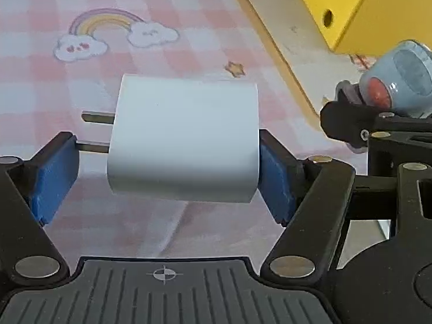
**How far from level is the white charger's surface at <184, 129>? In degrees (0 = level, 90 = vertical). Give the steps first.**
Normal (right, down, forward): (0.10, -0.41, -0.91)
Up: (0.29, -0.53, -0.80)
Result: 14°

